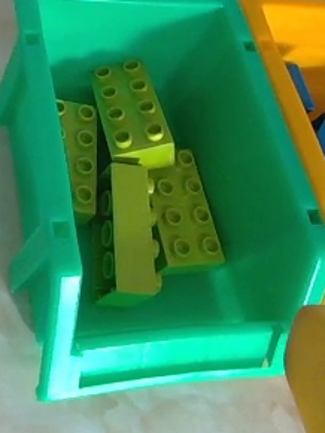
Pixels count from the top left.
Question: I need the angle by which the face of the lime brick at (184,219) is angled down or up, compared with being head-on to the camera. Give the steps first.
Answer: Normal (right, down, forward): (0.39, -0.36, -0.85)
Result: 23 degrees up

